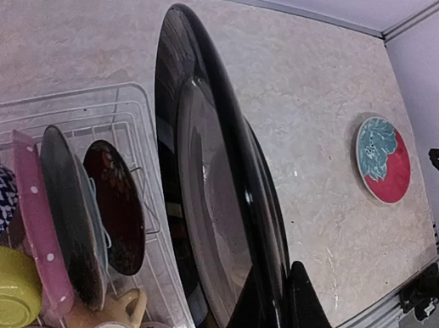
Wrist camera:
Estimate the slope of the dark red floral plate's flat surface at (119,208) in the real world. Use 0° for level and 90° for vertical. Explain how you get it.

Normal (right, down, forward): x=-0.64, y=0.10, z=-0.76
Up: x=0.38, y=-0.20, z=-0.90
Result: 65 deg

